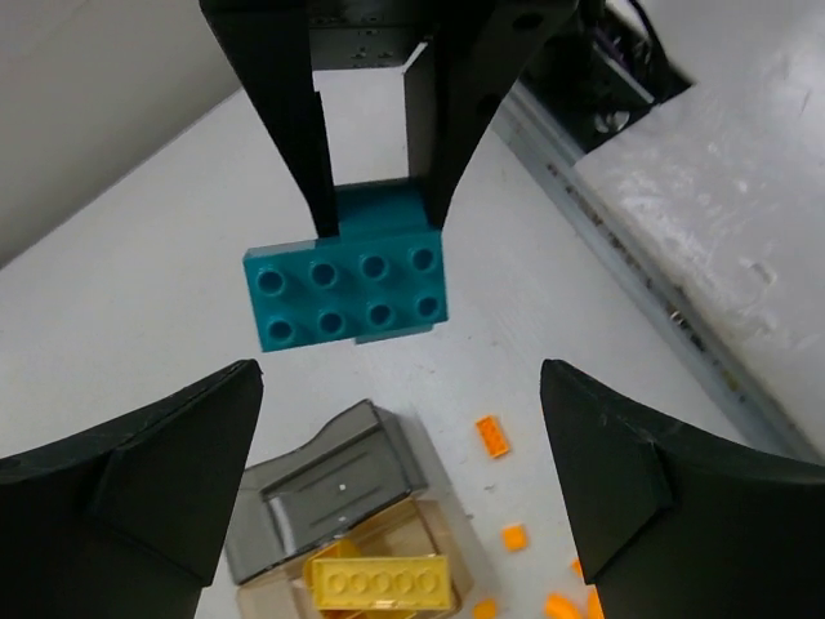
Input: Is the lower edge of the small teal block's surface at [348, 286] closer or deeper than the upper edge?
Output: Deeper
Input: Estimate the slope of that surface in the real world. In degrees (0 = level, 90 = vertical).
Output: 44 deg
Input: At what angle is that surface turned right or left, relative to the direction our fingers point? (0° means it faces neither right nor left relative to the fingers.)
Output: Right by 14 deg
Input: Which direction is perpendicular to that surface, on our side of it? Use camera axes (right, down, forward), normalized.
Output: (0.20, 0.25, -0.95)
